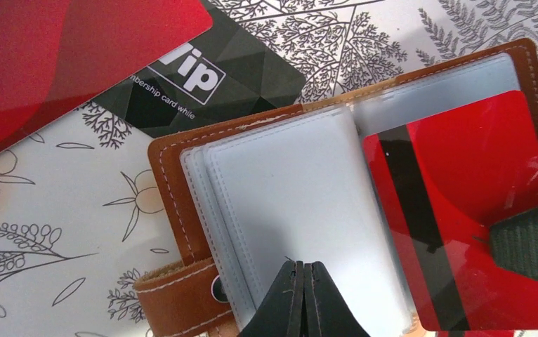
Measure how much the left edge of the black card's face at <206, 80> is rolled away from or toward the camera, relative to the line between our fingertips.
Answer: Toward the camera by 22°.
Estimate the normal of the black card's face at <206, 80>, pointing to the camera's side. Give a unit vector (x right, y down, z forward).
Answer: (0.26, -0.03, -0.97)
